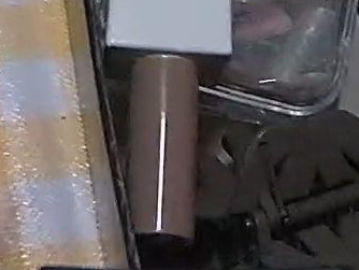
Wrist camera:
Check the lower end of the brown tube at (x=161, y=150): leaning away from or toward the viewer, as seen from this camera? toward
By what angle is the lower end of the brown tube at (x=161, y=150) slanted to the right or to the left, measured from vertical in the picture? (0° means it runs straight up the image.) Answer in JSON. {"direction": "none", "degrees": 0}
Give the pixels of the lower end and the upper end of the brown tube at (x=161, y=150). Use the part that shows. (x=161, y=244) and (x=162, y=55)
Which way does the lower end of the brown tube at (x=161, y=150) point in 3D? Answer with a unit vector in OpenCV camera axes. [0.01, 0.94, -0.34]
